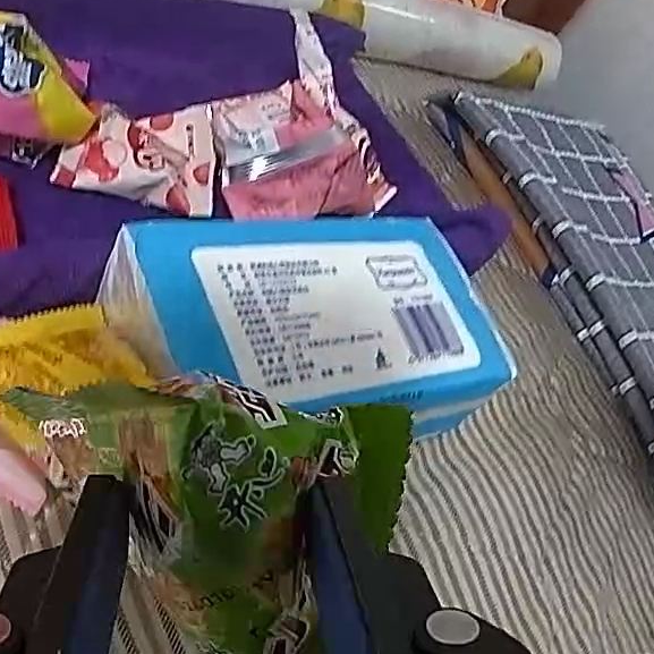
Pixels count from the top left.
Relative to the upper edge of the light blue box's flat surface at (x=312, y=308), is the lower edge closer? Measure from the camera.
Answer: yes
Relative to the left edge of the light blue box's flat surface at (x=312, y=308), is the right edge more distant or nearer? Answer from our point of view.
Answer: more distant
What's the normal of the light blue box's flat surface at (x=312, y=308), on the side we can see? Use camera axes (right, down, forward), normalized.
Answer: x=0.48, y=-0.54, z=-0.69
